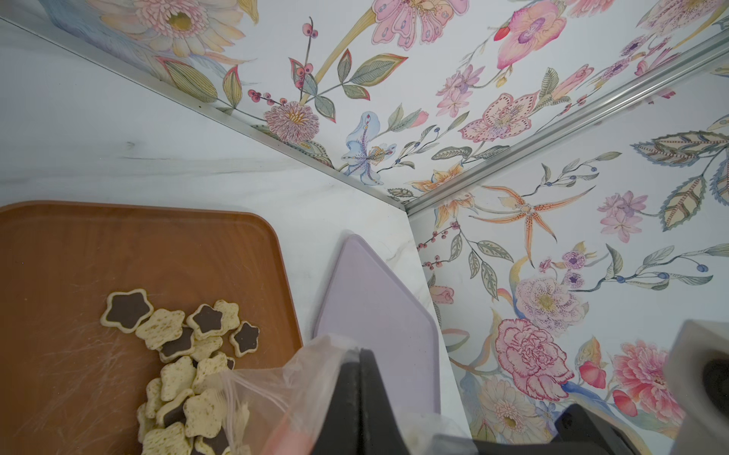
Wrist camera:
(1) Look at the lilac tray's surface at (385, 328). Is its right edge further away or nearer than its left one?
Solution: Further away.
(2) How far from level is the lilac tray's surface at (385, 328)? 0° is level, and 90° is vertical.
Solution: 2 degrees.
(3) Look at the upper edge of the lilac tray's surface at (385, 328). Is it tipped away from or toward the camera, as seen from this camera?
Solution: Away.
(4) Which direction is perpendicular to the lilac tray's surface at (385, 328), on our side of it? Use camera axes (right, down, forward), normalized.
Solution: [0.76, -0.38, -0.52]
